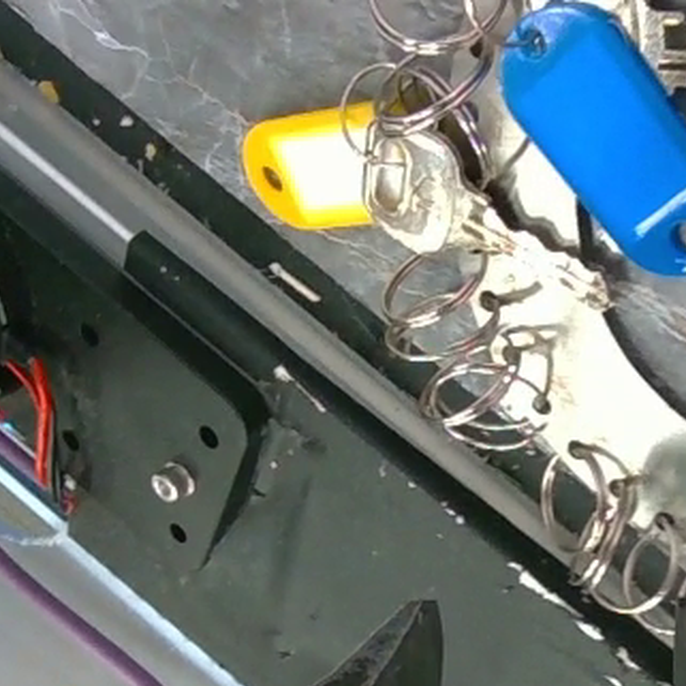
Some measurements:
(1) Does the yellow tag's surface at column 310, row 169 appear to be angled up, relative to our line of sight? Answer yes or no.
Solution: No.
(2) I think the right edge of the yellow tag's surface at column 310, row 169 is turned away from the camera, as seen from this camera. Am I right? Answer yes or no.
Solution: No.
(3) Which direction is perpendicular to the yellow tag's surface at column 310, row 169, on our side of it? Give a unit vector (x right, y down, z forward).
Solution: [-0.58, 0.51, -0.64]
